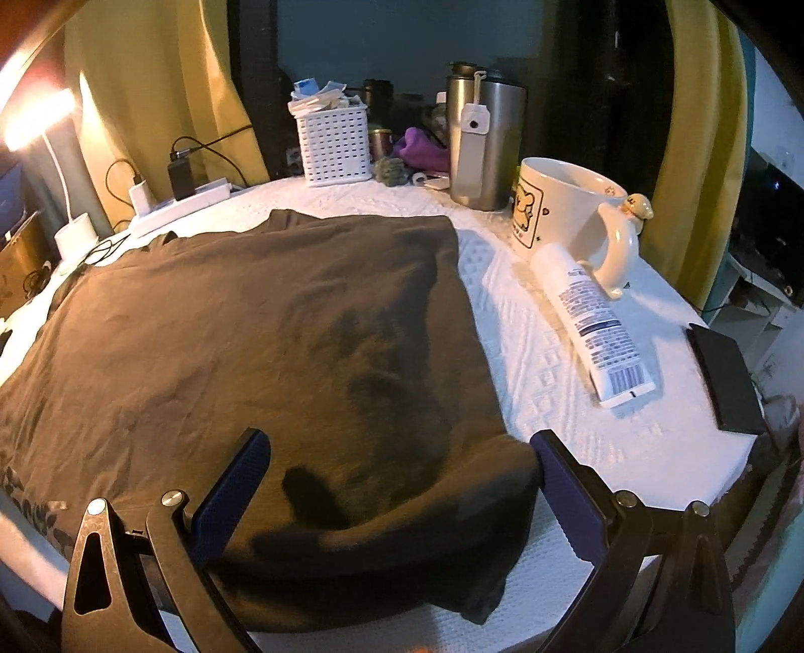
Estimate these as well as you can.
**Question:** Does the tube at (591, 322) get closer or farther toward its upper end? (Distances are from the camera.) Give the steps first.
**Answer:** Ends: upper (540, 247); lower (634, 402)
Axis, lower to upper (right, down, forward): (-0.26, -0.80, 0.55)
Result: farther

